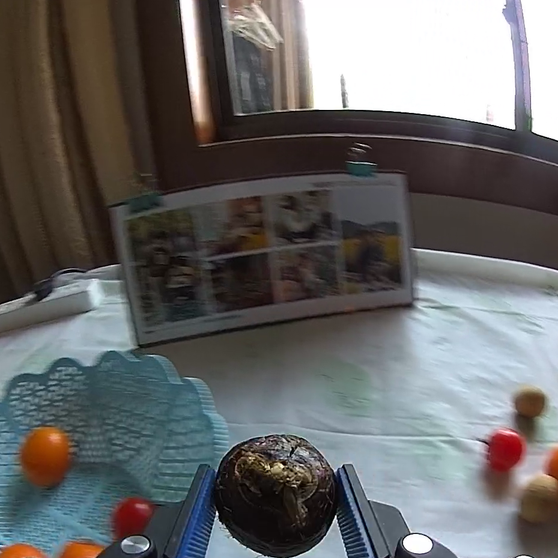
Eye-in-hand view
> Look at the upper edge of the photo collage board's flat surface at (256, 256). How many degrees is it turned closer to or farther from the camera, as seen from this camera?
closer by 1 deg
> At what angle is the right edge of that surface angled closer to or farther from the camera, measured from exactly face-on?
farther by 5 deg
